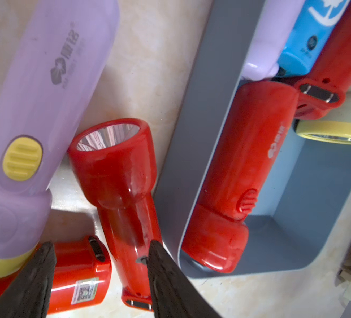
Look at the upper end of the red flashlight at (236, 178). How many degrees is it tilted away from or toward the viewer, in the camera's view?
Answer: away by 4°
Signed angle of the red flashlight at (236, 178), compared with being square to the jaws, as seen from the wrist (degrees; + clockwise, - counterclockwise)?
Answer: 21
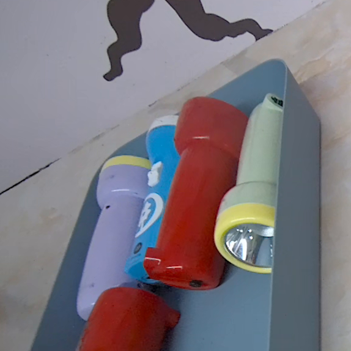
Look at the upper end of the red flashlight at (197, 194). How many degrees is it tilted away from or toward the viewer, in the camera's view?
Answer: away by 27°
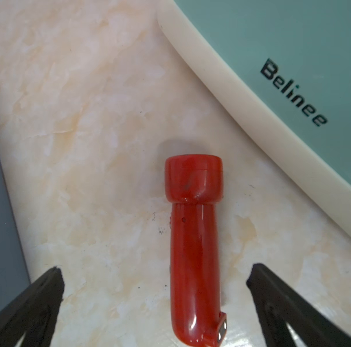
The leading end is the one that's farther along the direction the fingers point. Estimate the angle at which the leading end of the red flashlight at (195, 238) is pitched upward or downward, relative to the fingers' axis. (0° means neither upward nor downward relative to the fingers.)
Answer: up by 58°
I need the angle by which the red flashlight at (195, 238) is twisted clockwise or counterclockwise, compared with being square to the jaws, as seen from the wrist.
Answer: CW by 2°
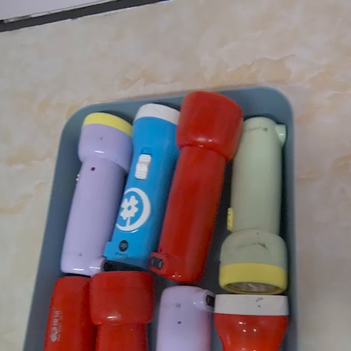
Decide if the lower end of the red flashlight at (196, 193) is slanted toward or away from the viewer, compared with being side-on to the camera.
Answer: toward
